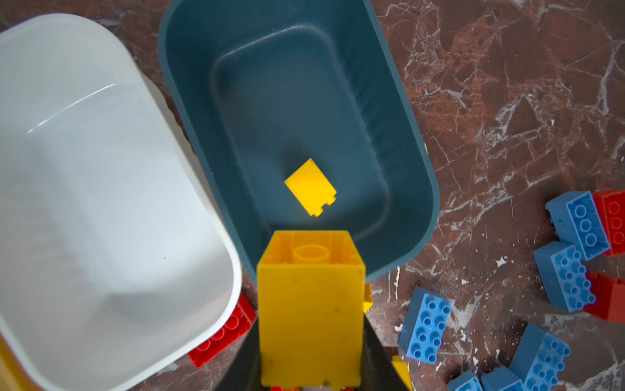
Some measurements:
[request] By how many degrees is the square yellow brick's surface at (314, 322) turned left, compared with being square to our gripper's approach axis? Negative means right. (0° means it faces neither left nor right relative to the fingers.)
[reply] 1
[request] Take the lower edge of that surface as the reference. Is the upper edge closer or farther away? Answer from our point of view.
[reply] closer
